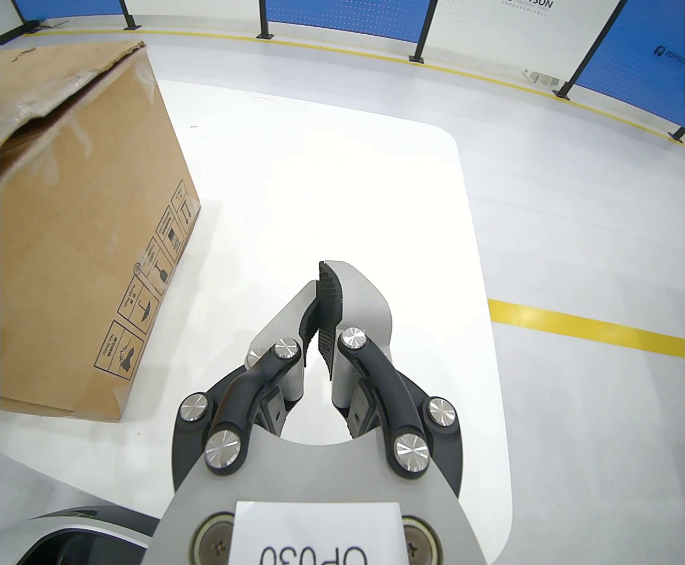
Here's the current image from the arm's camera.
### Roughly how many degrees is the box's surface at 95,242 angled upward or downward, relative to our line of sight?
Down by 6°

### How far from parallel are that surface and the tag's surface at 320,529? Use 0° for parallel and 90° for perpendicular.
84°

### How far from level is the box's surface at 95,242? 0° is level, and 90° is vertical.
88°

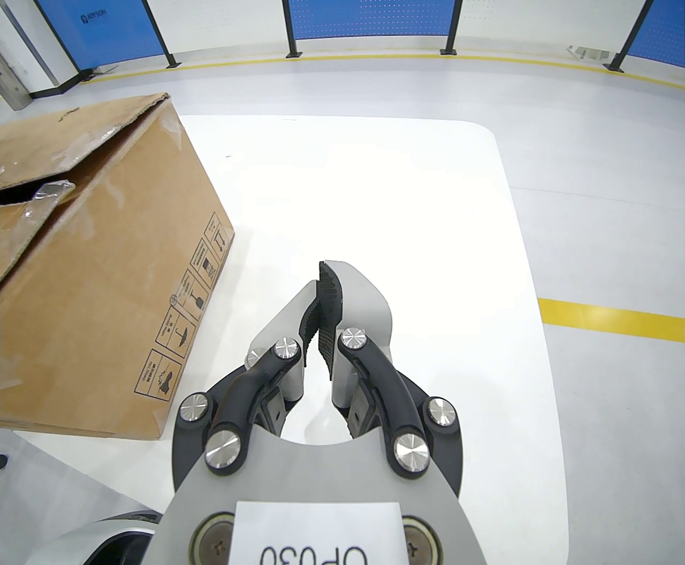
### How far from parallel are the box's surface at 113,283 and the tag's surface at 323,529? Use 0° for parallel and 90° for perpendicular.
87°

